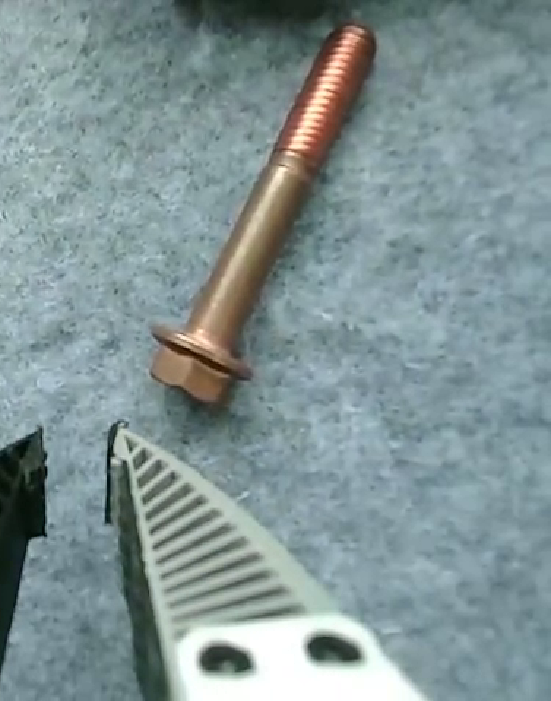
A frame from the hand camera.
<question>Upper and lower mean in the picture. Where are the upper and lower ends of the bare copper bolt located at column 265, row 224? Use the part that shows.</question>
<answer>column 362, row 26 and column 183, row 392</answer>
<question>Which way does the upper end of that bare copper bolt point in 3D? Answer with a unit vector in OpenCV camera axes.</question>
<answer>[0.42, -0.90, 0.13]</answer>
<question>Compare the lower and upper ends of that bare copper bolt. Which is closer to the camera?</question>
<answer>lower</answer>
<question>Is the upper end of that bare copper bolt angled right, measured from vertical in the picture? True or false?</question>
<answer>true</answer>
